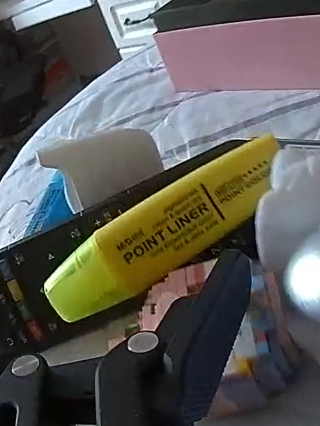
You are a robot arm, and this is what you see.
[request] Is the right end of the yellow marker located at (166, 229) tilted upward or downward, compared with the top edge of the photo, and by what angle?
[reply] 35° up
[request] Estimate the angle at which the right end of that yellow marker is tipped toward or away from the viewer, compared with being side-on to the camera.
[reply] 3° toward
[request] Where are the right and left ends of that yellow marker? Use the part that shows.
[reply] (282, 150) and (55, 310)
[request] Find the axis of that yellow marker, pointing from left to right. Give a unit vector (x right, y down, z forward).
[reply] [0.83, -0.56, -0.04]
